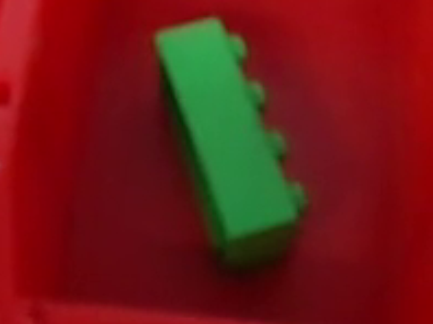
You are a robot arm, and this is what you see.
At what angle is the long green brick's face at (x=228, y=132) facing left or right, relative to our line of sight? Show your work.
Normal (right, down, forward): x=0.04, y=-0.44, z=-0.90
Result: right by 3°
